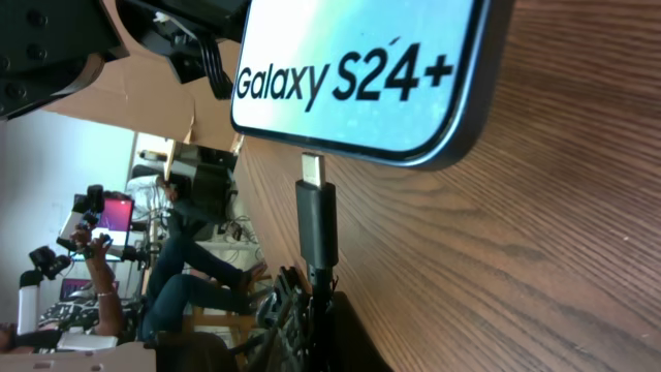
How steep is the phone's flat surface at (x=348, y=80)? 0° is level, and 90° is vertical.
11°

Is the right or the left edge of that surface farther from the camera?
The left edge

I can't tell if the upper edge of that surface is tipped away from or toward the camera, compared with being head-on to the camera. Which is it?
Away from the camera

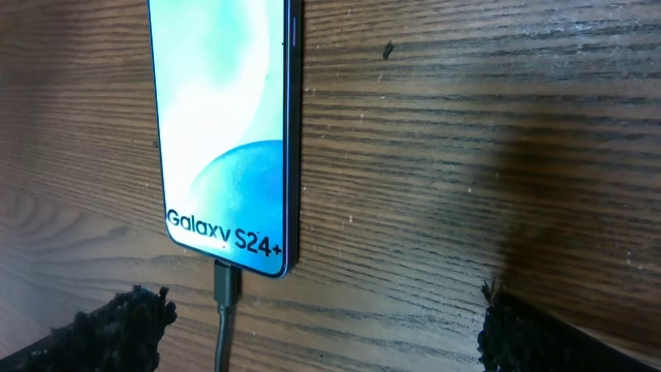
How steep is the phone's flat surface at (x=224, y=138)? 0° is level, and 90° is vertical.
1°

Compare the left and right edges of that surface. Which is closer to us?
The right edge

